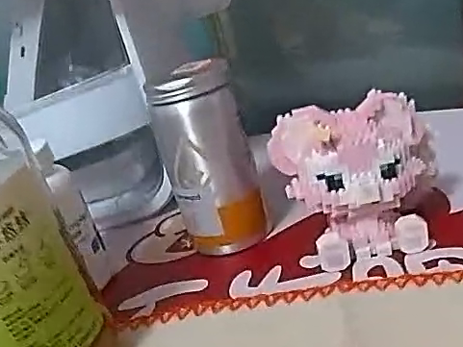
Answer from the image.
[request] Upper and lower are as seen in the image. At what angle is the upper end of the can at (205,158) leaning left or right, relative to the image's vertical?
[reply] Left by 18°
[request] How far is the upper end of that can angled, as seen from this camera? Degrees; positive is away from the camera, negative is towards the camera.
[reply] -14
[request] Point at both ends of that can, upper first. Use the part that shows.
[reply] (176,66) and (235,251)
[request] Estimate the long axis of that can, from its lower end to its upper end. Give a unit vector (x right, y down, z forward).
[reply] [-0.28, -0.92, -0.28]
